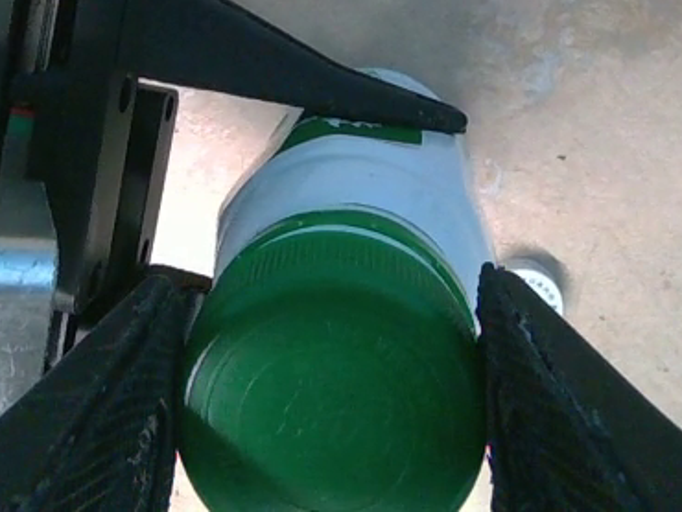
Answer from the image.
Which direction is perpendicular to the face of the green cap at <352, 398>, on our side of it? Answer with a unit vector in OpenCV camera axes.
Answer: [0.05, 0.30, -0.95]
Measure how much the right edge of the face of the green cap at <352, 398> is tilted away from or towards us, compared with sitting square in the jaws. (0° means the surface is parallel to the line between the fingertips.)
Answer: 2° away
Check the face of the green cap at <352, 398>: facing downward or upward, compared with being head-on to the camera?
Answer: down
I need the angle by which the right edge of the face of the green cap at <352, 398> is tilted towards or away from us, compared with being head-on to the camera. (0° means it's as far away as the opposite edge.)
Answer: 4° away
